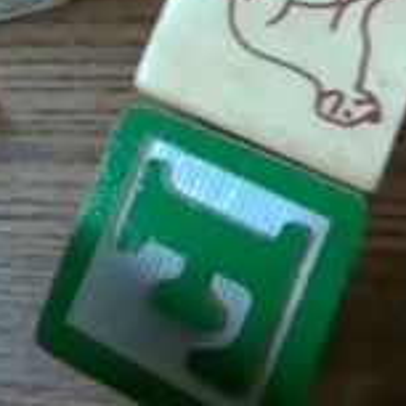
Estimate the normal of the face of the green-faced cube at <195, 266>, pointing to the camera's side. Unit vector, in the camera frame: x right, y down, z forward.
[-0.16, 0.00, -0.99]
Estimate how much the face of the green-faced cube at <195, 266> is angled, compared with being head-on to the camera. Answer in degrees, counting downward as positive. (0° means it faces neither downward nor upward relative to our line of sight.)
4
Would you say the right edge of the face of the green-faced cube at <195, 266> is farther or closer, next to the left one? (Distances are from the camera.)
Closer.
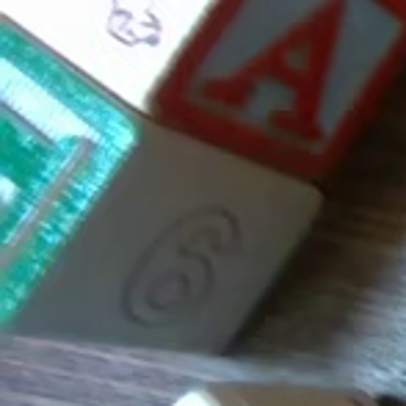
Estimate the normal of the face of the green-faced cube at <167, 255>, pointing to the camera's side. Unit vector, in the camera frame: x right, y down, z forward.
[0.52, 0.48, -0.70]
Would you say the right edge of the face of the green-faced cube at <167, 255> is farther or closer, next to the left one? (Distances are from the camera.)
Farther.
